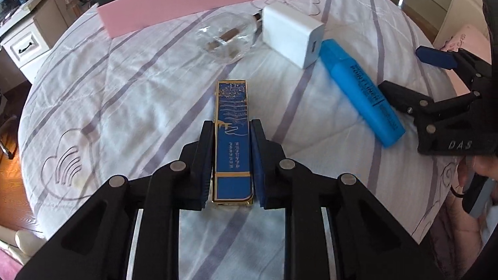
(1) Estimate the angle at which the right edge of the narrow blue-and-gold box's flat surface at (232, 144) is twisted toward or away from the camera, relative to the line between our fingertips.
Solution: 2 degrees toward
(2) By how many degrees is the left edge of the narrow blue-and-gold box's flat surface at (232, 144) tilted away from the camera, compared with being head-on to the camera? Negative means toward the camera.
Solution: 0
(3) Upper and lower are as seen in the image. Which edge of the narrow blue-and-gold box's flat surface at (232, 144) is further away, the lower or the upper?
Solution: upper
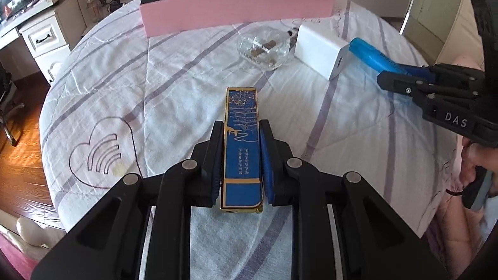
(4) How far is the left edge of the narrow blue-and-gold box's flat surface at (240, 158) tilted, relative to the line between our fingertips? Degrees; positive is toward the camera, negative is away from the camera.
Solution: 0
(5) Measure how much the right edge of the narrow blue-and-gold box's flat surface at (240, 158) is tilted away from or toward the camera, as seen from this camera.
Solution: 1 degree away
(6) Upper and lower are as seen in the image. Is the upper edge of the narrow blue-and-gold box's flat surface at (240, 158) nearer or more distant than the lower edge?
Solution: more distant
